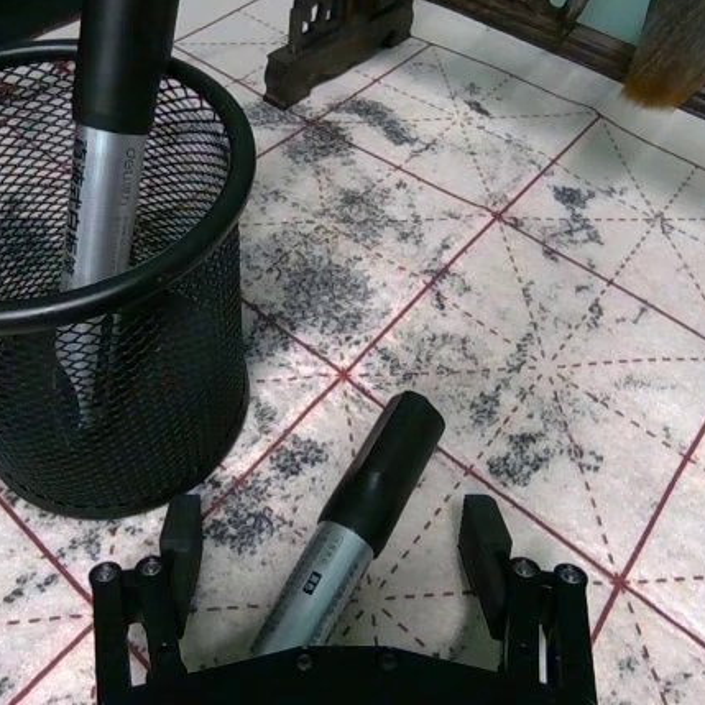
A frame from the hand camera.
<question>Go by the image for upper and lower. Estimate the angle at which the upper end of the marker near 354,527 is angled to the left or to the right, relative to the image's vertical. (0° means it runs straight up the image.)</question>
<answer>to the right by 29 degrees</answer>
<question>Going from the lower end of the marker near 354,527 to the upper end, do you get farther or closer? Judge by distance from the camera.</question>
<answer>farther</answer>
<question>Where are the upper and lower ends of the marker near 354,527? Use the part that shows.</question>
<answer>425,398 and 275,670</answer>
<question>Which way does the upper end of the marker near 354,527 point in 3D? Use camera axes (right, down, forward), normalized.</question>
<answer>(0.48, -0.74, 0.48)</answer>
